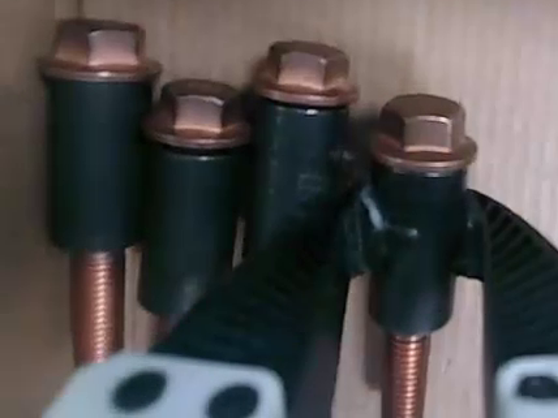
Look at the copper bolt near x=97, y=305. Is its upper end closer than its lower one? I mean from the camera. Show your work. Ends: upper x=99, y=251; lower x=97, y=362
Axis, lower to upper (right, down, forward): (0.03, -0.97, -0.25)
Result: Yep
